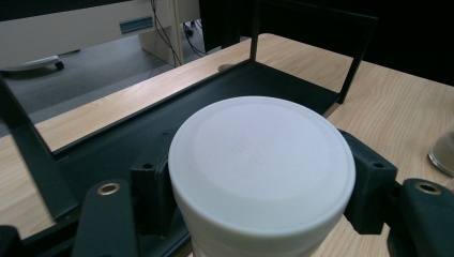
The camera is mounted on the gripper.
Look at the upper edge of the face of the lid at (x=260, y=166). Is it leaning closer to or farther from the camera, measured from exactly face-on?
Farther.
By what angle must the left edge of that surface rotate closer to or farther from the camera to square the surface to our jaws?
0°.
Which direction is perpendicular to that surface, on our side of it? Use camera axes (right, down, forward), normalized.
[0.00, -0.73, -0.68]
